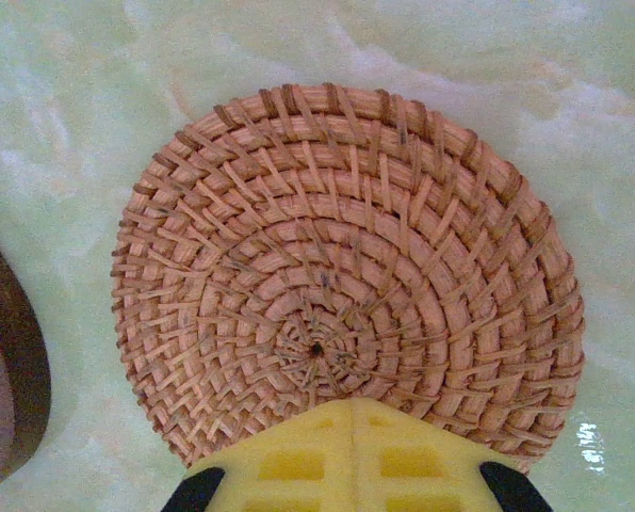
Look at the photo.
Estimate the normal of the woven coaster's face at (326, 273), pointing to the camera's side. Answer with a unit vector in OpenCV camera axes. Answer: [-0.26, 0.25, -0.93]
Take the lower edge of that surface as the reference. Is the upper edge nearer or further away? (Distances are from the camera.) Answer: Nearer.
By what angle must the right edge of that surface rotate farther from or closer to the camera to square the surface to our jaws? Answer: Turn it farther from the camera by 11 deg.
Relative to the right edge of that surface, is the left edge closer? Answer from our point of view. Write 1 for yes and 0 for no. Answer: 0
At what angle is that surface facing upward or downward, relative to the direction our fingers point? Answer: Up by 10 deg.
